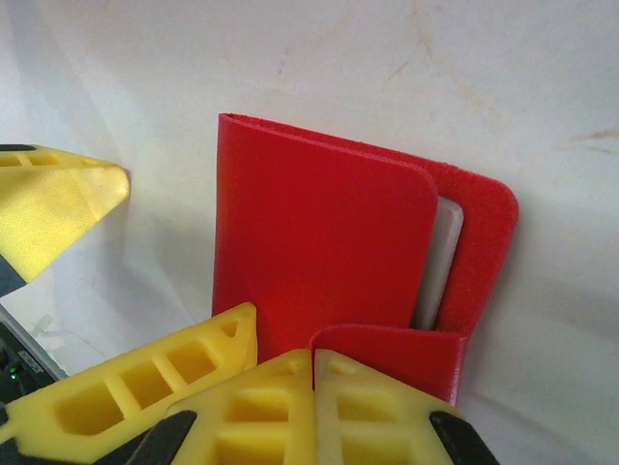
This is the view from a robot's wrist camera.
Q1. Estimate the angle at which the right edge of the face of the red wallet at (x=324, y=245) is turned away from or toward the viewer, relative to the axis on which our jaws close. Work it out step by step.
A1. Normal (right, down, forward): [-0.60, 0.20, -0.77]
Line between the fingertips: [1.00, 0.01, 0.00]
Result: 37° toward the viewer

